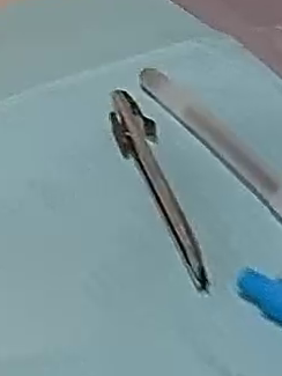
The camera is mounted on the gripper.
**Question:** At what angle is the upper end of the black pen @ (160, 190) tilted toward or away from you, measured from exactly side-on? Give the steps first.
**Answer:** Ends: upper (114, 90); lower (208, 290)
Axis, lower to upper (right, down, forward): [-0.22, -0.48, 0.85]
Result: Away by 60°.

